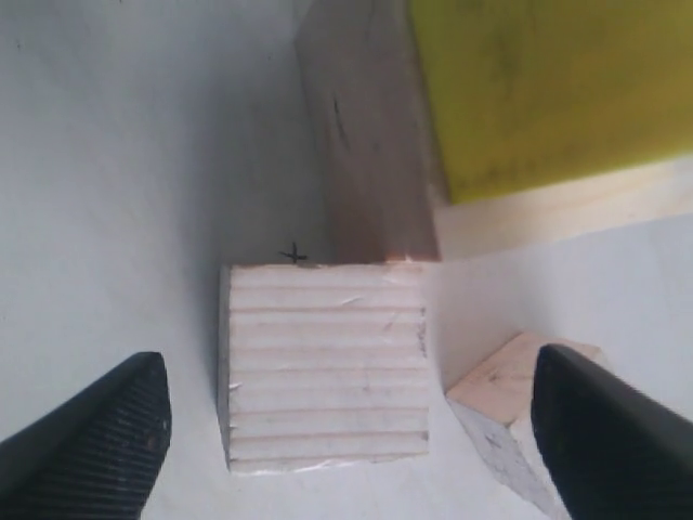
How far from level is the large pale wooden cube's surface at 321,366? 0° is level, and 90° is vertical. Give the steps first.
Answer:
Normal (right, down, forward): x=0.24, y=-0.04, z=-0.97
Up: x=0.27, y=-0.03, z=-0.96
Result: 2 deg.
